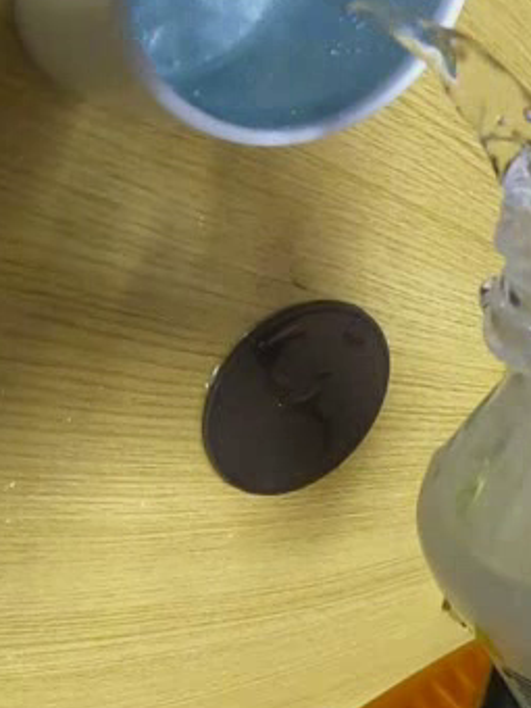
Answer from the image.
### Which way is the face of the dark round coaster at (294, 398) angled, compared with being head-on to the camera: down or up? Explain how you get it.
Normal (right, down, forward): (0.55, 0.38, -0.74)
Result: Down

